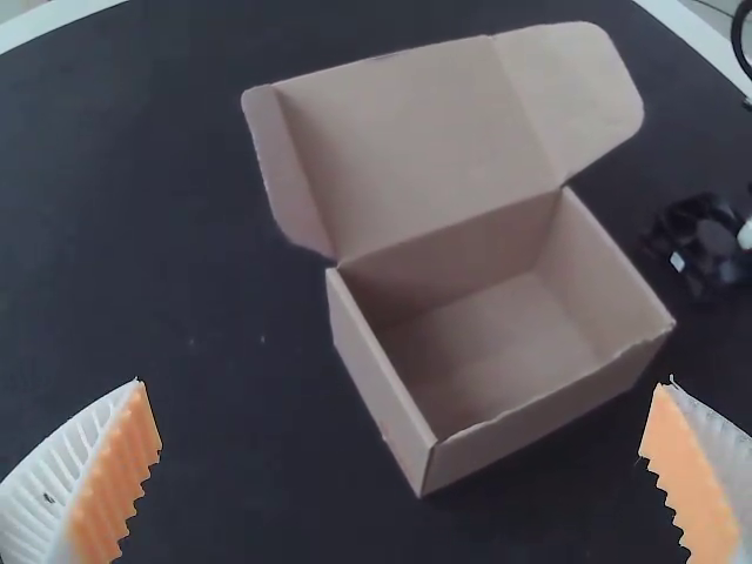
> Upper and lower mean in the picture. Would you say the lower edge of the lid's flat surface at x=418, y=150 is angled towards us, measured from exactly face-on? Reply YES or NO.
YES
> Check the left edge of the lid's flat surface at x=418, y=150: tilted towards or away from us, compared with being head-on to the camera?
towards
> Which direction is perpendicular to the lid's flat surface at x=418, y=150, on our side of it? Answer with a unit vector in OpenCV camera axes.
(0.15, -0.17, -0.97)
